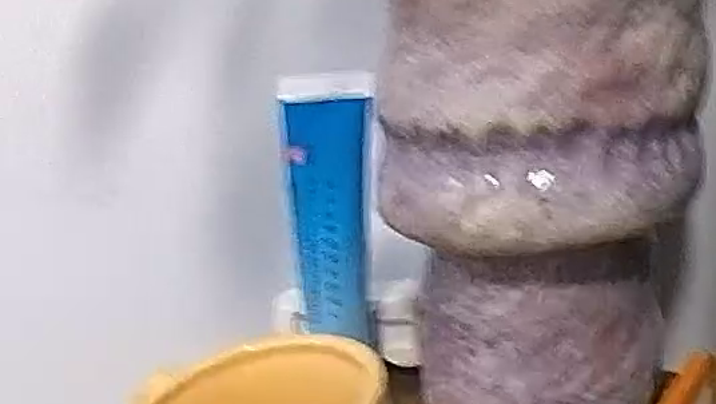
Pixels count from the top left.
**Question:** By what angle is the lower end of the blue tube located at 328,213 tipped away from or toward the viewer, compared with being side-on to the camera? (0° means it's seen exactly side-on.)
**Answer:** 14 deg away

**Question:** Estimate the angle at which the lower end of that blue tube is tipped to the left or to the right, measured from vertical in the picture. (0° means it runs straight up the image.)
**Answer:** 5 deg right

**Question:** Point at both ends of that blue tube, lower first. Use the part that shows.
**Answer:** 345,356 and 321,70

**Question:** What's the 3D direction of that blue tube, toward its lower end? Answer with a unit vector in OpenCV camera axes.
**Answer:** (0.14, 0.96, 0.24)

